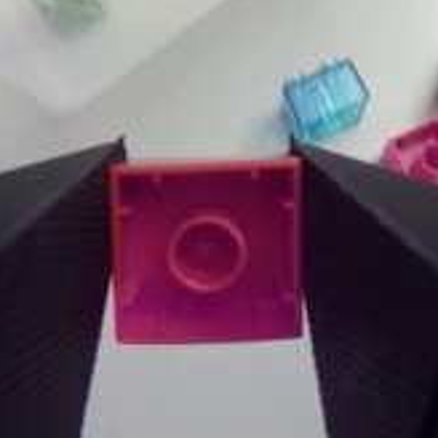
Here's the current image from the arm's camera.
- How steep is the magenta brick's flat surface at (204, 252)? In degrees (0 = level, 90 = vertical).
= 30 degrees.
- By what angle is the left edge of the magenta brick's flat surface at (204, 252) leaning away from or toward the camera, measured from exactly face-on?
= Toward by 4 degrees.
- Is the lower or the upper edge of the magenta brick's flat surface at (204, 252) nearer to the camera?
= Upper.
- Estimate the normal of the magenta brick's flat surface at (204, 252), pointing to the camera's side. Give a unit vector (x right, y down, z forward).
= (0.10, 0.33, -0.94)
